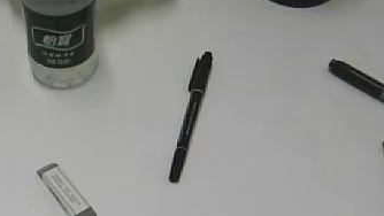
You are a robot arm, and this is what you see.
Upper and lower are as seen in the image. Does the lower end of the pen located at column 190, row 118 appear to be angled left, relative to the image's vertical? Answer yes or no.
yes
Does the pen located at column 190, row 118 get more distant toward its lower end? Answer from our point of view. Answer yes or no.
no
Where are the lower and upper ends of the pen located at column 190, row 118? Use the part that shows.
column 173, row 182 and column 207, row 51
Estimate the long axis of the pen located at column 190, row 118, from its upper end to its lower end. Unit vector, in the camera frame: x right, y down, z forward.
x=-0.17, y=0.70, z=-0.70
